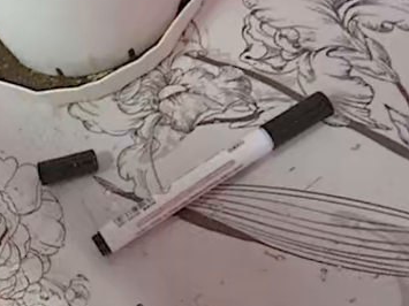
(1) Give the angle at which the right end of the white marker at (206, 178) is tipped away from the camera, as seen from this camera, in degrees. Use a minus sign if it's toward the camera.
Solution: 10
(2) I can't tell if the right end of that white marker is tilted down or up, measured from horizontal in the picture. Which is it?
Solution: up
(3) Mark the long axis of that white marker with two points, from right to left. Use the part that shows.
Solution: (328, 98) and (97, 249)
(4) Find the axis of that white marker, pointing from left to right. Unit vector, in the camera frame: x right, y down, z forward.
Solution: x=0.82, y=-0.54, z=0.19
